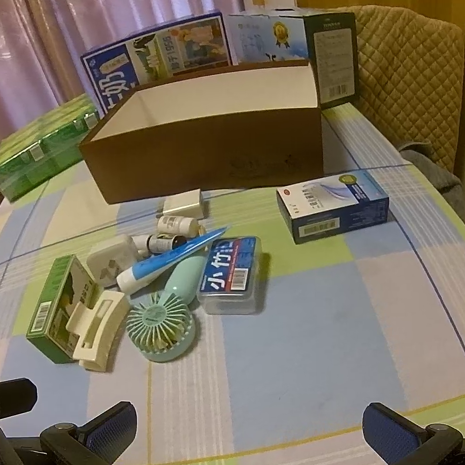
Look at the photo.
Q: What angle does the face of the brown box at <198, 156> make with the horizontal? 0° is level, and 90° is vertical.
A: 89°
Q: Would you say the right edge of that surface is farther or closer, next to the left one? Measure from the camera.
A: Closer
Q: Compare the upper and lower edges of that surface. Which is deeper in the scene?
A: Lower
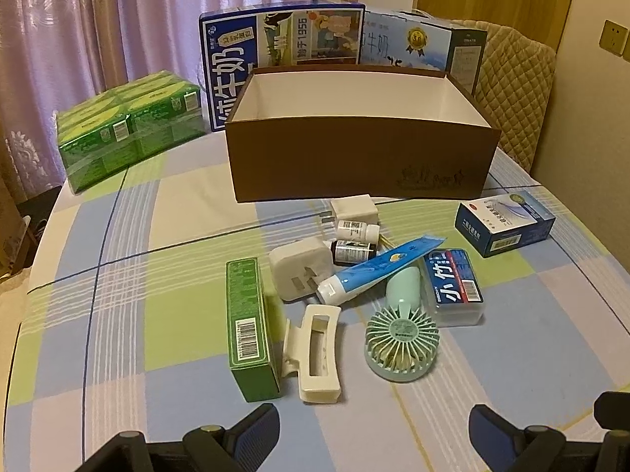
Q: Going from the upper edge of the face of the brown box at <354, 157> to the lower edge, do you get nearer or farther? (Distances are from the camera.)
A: Farther
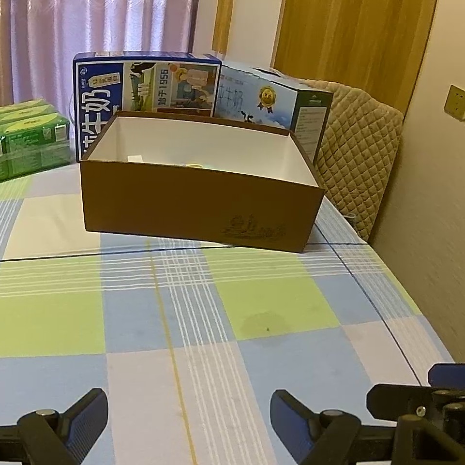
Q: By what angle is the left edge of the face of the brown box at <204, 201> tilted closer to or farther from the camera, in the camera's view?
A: 0°
